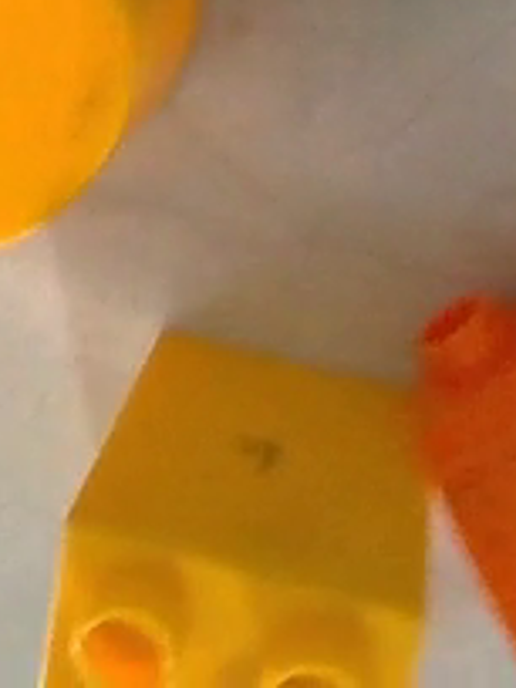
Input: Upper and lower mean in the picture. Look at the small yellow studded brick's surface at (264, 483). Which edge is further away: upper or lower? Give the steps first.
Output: Normal (right, down, forward): (0.14, -0.88, -0.46)
Result: upper
